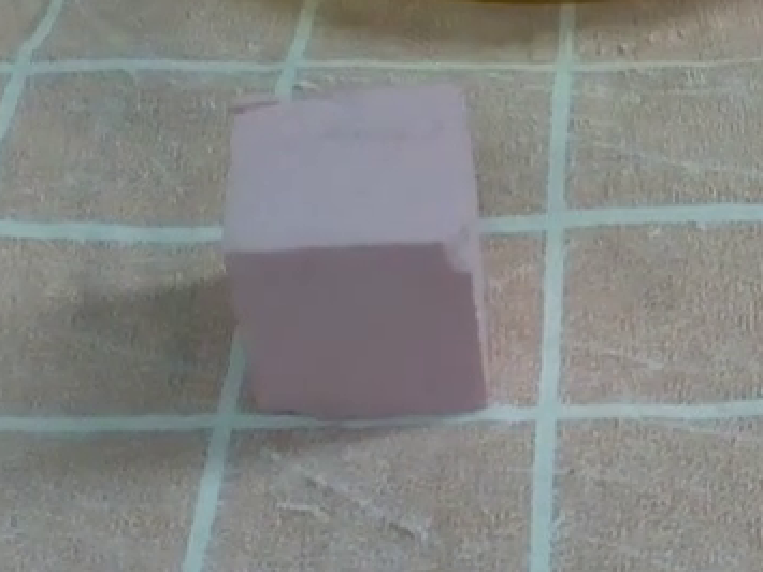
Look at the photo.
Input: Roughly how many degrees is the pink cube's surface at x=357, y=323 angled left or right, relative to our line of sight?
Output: left by 5 deg
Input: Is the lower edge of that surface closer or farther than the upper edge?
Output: farther
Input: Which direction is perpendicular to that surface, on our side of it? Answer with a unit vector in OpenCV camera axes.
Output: (-0.05, 0.69, -0.72)
